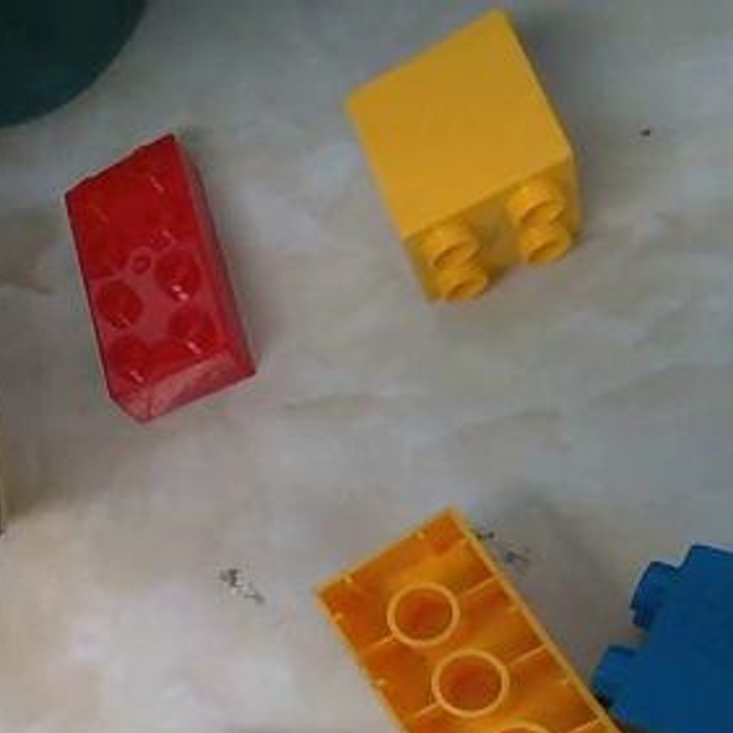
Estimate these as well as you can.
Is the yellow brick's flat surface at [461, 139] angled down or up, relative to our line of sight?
Up
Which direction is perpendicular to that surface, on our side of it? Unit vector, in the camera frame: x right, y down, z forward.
x=-0.24, y=-0.37, z=-0.90
